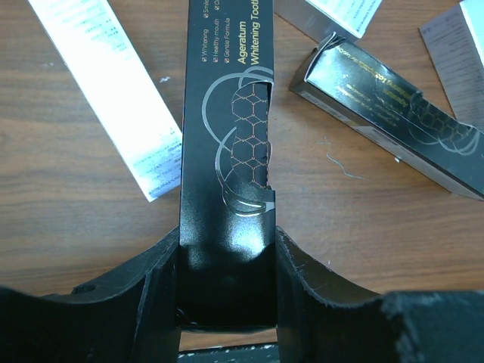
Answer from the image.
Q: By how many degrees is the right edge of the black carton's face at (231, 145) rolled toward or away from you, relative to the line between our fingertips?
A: Away by 4 deg
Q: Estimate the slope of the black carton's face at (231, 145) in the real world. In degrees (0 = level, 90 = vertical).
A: 15 deg
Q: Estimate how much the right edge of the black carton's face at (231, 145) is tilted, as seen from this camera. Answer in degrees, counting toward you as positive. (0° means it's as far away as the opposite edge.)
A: -2
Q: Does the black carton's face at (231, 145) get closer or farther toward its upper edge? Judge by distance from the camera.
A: Farther
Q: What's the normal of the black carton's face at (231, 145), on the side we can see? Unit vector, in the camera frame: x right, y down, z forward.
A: x=0.06, y=-0.18, z=-0.98
